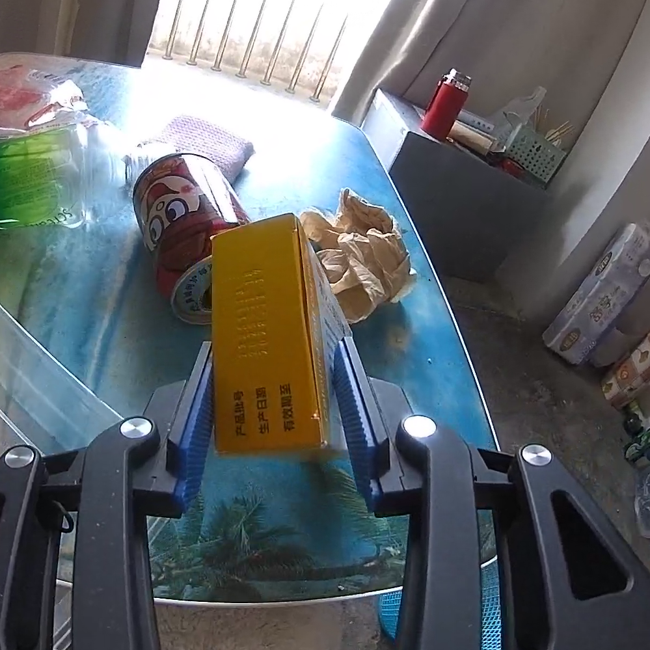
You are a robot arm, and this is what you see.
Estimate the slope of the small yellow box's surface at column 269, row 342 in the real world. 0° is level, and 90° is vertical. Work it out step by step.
Normal (right, down, forward): [-0.20, -0.31, -0.93]
Up: [0.39, -0.60, -0.70]
Result: 41 deg
